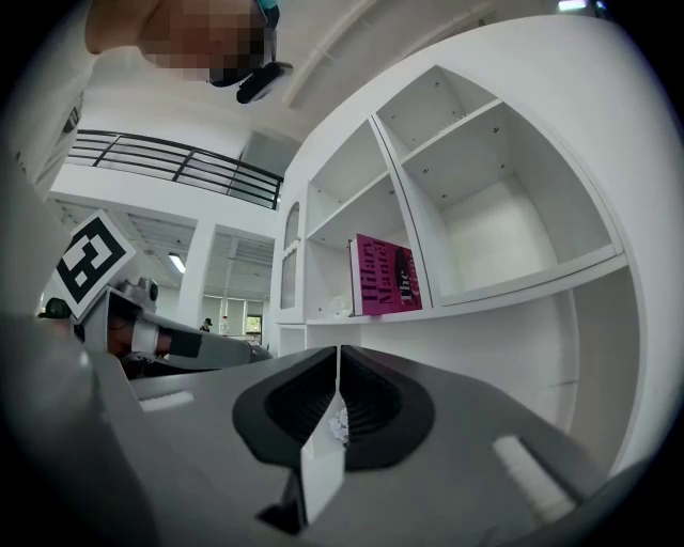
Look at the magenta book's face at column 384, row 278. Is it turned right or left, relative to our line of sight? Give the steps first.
Normal (right, down, forward): (0.50, -0.28, -0.82)
Result: right
